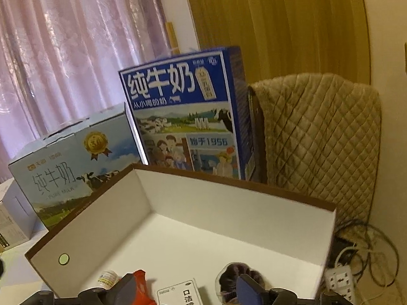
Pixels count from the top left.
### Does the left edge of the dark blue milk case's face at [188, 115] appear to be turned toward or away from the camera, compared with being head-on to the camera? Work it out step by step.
Normal (right, down, forward): x=-0.38, y=0.46, z=-0.81
Result: away

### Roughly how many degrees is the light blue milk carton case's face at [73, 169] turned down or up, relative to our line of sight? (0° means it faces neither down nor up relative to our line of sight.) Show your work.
Normal (right, down, forward): x=0.29, y=0.38, z=-0.88
Result: down by 26°

